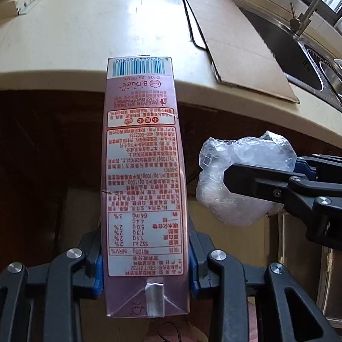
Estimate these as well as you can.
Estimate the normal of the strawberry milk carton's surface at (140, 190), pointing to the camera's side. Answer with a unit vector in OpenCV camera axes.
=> x=0.10, y=-0.24, z=-0.97
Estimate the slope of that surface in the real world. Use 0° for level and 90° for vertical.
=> 11°.
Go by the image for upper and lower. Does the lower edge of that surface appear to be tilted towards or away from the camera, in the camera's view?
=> Towards.
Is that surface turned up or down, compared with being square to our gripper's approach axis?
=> Up.
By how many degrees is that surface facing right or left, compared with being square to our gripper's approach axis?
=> Left by 3°.
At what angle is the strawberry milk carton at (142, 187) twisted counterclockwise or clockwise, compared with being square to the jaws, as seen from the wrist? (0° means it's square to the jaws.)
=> Counterclockwise by 1°.
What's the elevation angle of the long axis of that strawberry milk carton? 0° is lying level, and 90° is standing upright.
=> 6°.
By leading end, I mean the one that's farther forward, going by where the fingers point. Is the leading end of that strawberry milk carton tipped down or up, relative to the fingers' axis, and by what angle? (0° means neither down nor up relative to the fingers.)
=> Up by 60°.
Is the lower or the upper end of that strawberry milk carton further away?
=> Upper.
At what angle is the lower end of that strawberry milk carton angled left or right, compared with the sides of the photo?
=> Right by 1°.
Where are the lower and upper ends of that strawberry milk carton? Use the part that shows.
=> (144, 317) and (140, 56)
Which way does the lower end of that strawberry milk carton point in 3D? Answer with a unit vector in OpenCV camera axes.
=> x=0.05, y=0.97, z=-0.23
